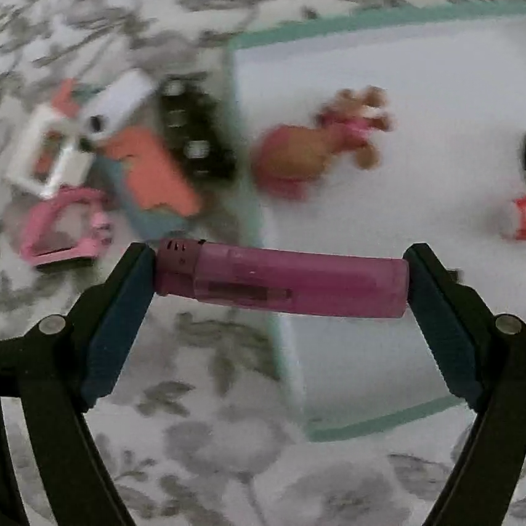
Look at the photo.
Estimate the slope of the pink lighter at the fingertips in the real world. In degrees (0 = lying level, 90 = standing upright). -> 0°.
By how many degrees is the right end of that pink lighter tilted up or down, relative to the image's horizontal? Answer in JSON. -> {"direction": "down", "degrees": 6}
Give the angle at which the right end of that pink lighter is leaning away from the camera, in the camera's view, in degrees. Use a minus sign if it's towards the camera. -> -3
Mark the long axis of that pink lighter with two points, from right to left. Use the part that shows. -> (407, 291) and (155, 263)
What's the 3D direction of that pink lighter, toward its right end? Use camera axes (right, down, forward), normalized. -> [0.99, 0.12, -0.10]
